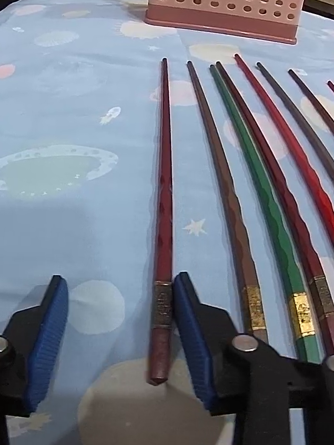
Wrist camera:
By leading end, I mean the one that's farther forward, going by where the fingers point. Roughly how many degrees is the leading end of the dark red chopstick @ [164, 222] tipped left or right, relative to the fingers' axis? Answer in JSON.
{"direction": "right", "degrees": 7}
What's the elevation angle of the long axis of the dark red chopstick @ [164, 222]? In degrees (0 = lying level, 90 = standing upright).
0°.
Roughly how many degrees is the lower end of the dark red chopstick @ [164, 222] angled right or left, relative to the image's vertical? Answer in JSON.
{"direction": "left", "degrees": 1}
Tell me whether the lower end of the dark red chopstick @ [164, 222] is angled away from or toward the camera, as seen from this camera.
Toward.
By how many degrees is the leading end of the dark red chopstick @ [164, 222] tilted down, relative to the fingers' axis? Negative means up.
-35
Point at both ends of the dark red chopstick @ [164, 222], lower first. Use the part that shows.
[157, 384] and [163, 58]
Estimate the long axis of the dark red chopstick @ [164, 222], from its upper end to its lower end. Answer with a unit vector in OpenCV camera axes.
x=-0.01, y=0.81, z=-0.59
